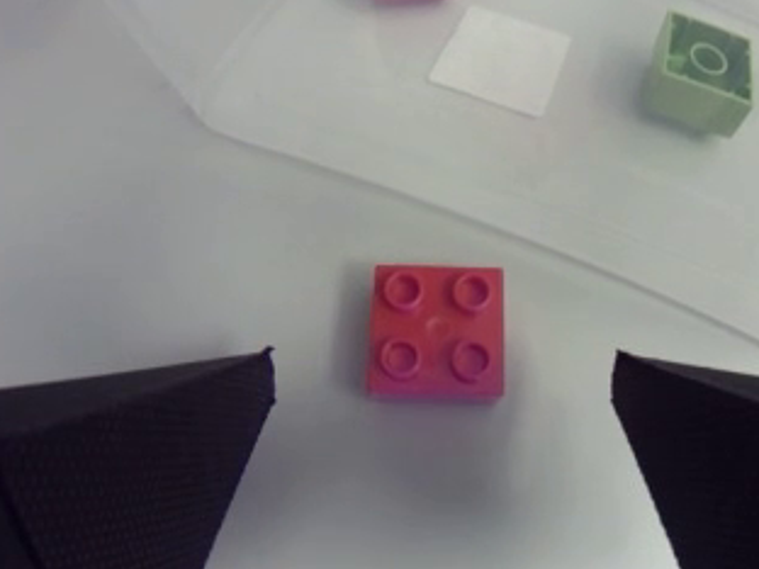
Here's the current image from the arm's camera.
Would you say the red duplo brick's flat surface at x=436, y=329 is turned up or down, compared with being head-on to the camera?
up
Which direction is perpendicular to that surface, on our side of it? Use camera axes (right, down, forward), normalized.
(-0.08, -0.28, -0.96)
